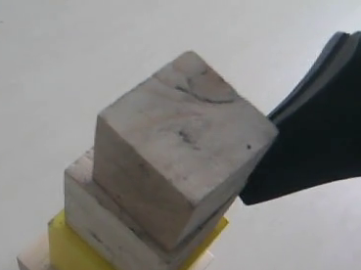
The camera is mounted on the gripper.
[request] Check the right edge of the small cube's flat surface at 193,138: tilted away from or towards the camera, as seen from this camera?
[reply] Away
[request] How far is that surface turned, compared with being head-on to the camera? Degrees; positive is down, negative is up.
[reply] -34
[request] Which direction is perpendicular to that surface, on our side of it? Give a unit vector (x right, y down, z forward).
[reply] x=0.22, y=-0.54, z=-0.81
